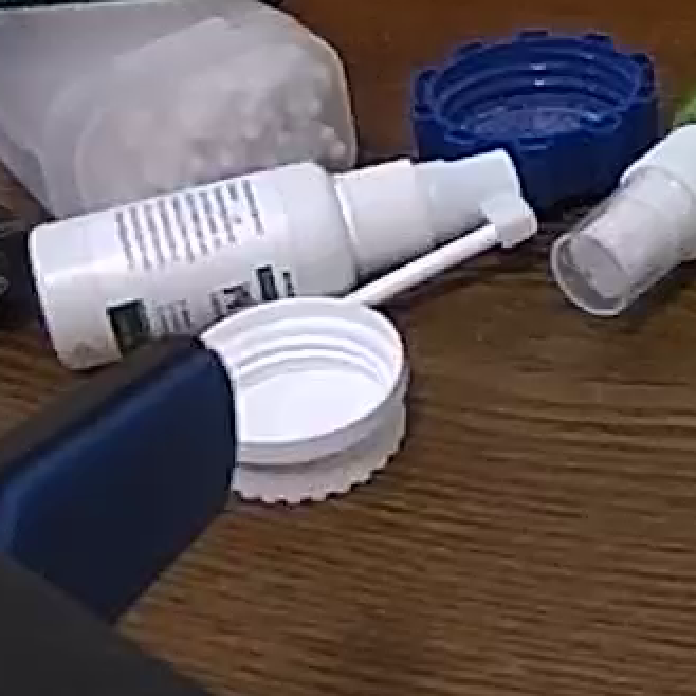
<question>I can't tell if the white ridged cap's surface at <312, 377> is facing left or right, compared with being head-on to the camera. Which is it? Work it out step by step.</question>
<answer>Normal (right, down, forward): x=-0.17, y=-0.79, z=-0.59
Result: Left</answer>
